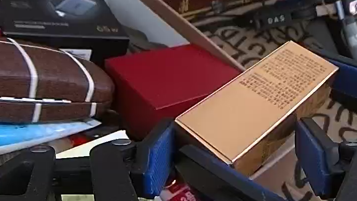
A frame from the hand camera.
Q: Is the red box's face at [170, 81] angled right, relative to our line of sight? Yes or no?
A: yes
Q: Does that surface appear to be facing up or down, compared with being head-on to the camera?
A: up
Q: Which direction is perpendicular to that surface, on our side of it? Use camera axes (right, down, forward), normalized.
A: x=0.12, y=-0.82, z=-0.55
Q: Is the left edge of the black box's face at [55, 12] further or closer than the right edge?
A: closer
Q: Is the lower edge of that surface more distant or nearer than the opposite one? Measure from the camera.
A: nearer
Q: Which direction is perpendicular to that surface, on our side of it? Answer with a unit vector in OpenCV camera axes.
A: x=0.31, y=-0.77, z=-0.55
